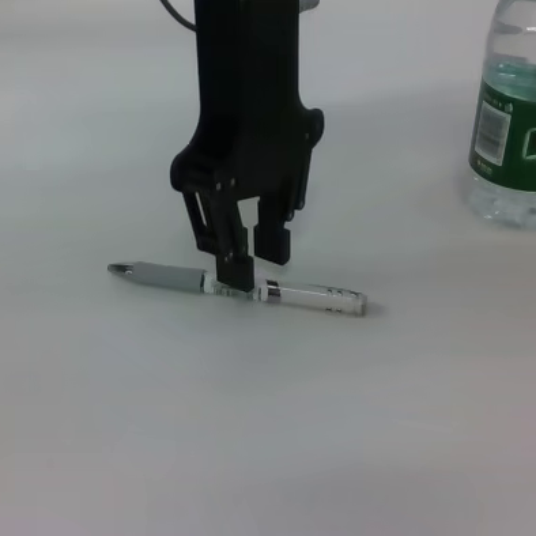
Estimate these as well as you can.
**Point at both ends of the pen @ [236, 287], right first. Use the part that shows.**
[367, 306] and [107, 269]

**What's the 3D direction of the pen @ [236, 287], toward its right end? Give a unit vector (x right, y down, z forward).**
(0.98, 0.13, -0.17)

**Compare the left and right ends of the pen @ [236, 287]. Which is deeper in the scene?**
left

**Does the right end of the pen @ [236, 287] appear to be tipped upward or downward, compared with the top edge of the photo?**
down

